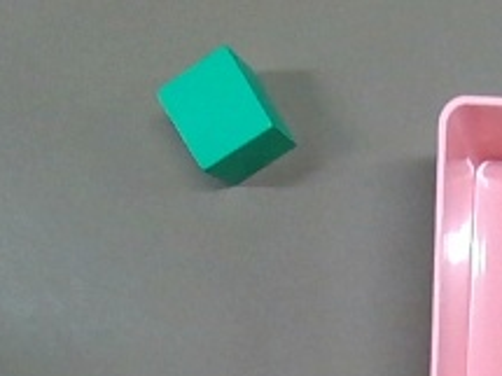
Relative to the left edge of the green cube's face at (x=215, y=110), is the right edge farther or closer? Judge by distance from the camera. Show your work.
Normal (right, down, forward): (-0.32, -0.11, -0.94)
Result: closer
